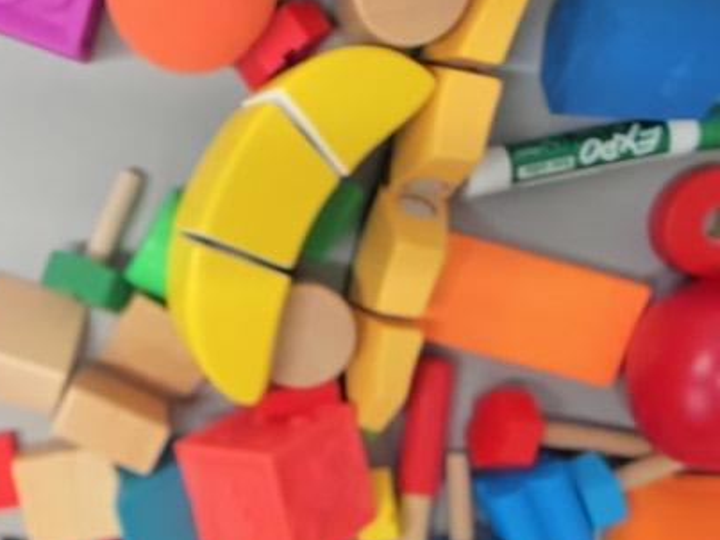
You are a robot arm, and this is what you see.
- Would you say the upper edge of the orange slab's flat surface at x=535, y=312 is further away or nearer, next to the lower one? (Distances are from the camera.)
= nearer
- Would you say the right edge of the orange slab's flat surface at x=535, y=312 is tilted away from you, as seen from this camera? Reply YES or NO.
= YES
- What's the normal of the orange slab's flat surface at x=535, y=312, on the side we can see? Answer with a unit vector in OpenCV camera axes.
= x=0.25, y=0.15, z=-0.96
